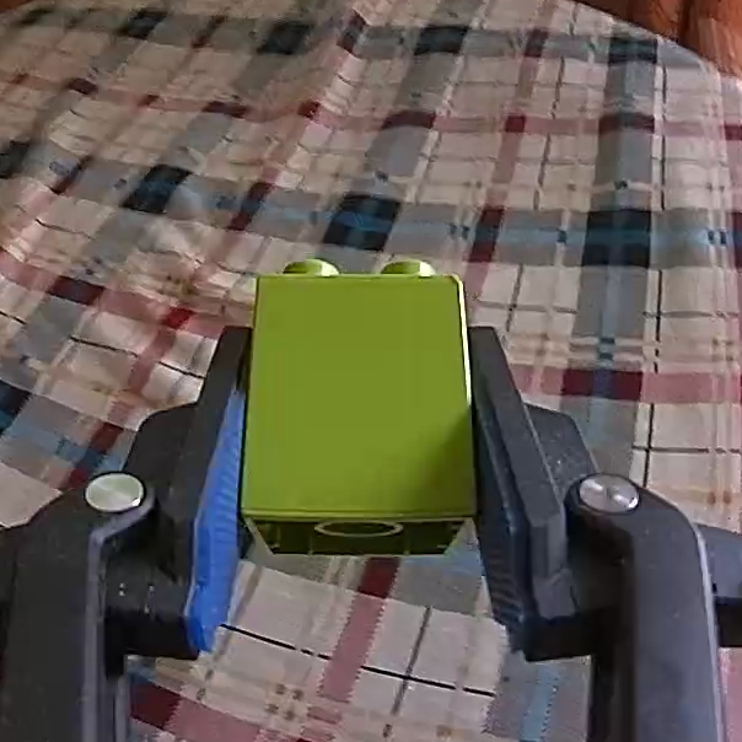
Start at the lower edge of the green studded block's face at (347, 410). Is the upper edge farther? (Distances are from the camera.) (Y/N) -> Y
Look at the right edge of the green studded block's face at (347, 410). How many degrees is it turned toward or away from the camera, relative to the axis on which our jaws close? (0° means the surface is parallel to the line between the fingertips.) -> 2° toward the camera
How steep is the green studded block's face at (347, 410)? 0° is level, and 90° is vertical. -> 17°
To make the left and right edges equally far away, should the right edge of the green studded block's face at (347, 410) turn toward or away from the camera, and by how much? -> turn it 3° away from the camera
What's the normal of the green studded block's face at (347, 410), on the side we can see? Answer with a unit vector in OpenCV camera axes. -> (-0.02, -0.35, -0.94)
